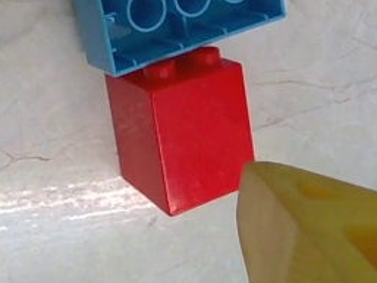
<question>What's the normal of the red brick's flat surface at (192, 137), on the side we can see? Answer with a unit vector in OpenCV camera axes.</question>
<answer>[0.52, 0.28, -0.80]</answer>
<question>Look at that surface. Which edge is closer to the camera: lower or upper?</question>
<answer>the upper edge</answer>
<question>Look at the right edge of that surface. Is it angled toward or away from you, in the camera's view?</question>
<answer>away from me</answer>
